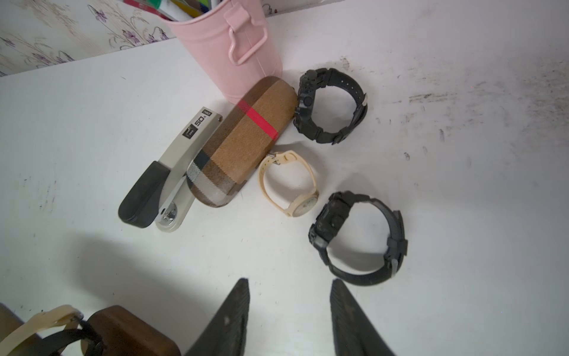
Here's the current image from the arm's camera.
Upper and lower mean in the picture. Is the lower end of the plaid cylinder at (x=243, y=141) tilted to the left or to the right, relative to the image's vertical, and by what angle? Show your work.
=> Ends: lower (x=199, y=200); upper (x=286, y=81)
Result: Left by 36 deg.
